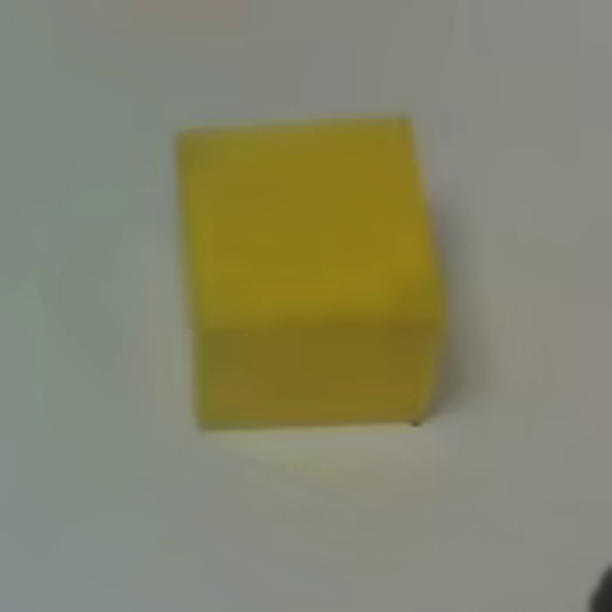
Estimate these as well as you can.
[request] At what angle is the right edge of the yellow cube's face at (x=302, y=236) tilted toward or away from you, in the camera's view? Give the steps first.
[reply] Normal (right, down, forward): (0.03, -0.53, -0.85)
Result: away from me by 2 degrees
